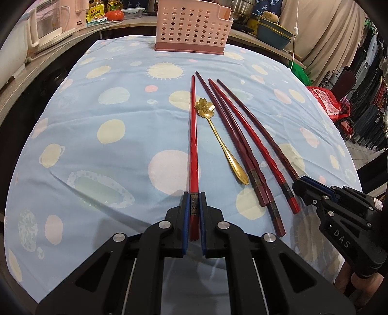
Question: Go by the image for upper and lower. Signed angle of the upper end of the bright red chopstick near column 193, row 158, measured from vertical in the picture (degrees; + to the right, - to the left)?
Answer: -1

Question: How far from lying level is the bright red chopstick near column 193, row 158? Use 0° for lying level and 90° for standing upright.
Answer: 1 deg.

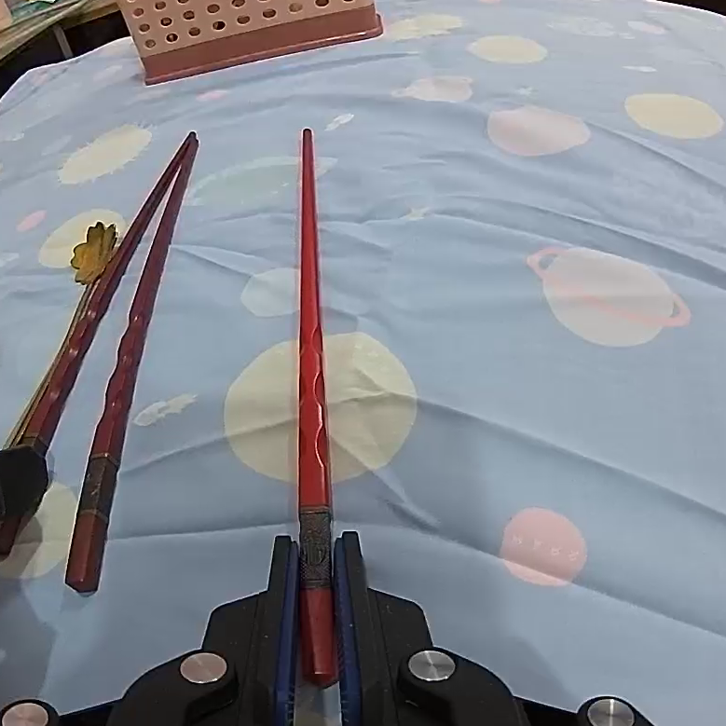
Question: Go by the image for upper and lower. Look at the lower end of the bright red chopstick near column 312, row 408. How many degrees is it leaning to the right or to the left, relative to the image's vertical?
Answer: Right by 1 deg.

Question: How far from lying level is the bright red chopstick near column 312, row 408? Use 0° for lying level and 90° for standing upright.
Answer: 2 deg.

